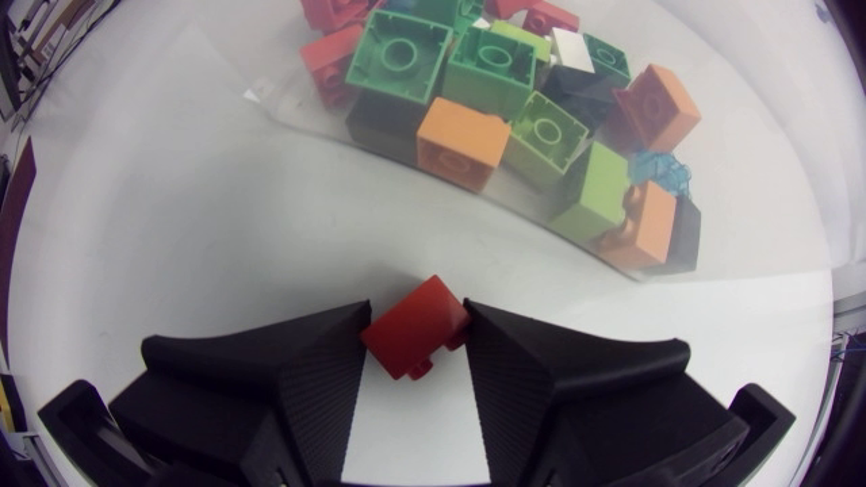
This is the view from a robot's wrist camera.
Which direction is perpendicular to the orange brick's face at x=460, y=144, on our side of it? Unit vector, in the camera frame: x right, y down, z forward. [-0.43, 0.89, -0.15]
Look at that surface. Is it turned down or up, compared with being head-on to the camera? Down
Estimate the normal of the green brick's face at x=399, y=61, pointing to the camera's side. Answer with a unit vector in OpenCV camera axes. [-0.42, 0.90, -0.15]
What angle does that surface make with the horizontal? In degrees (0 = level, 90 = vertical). 86°
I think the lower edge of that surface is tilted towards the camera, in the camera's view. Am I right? No
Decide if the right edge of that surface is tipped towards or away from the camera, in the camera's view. Towards the camera
